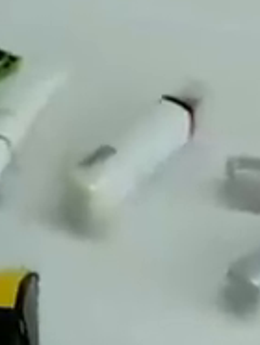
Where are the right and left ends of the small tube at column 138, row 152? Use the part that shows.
column 206, row 92 and column 70, row 212
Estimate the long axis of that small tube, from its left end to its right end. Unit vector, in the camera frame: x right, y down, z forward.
x=0.60, y=-0.55, z=0.57
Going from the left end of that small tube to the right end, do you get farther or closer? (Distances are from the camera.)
farther
